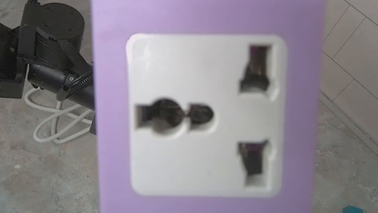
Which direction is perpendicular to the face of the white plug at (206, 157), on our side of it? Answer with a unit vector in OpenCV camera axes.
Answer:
x=-0.08, y=0.28, z=-0.96
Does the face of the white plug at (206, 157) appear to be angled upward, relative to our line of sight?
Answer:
No.
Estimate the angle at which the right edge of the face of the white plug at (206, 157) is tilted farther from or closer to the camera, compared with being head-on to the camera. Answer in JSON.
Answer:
{"direction": "closer", "degrees": 1}
